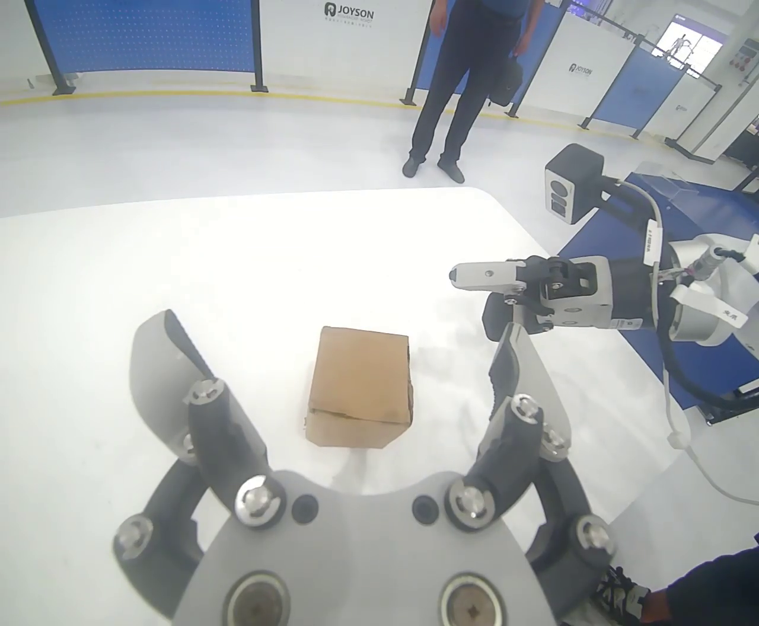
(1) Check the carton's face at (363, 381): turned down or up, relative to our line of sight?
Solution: Up
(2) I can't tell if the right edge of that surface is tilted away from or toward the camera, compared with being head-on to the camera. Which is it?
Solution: Away from the camera
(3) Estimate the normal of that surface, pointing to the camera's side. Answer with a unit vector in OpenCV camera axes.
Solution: (0.19, -0.58, -0.79)
